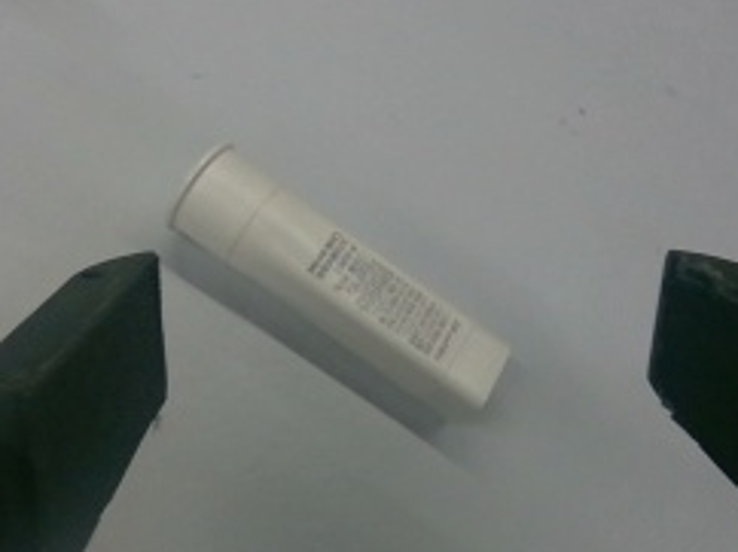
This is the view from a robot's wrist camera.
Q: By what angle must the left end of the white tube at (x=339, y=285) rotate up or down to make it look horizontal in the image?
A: turn it 35 degrees down
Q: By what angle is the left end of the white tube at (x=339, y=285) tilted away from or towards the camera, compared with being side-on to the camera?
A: 3 degrees towards the camera
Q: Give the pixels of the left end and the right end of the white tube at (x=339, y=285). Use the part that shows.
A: (x=189, y=178) and (x=492, y=392)
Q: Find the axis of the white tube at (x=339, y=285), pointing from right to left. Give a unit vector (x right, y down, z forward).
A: (-0.81, -0.57, -0.08)
